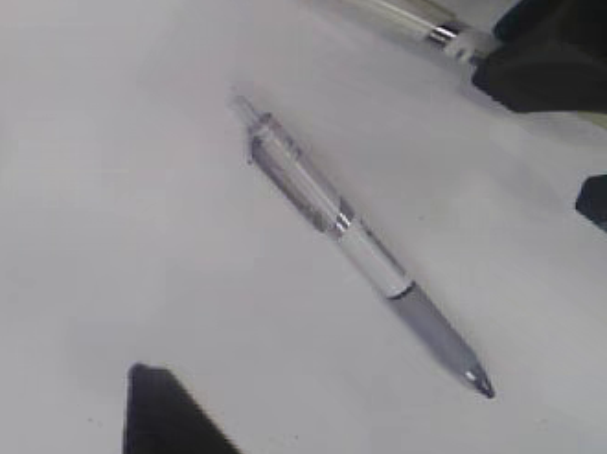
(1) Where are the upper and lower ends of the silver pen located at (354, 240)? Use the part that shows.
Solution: (229, 101) and (494, 395)
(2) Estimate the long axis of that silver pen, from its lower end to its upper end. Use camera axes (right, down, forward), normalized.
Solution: x=-0.63, y=-0.73, z=-0.27
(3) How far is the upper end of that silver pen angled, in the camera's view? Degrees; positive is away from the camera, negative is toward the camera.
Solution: -19
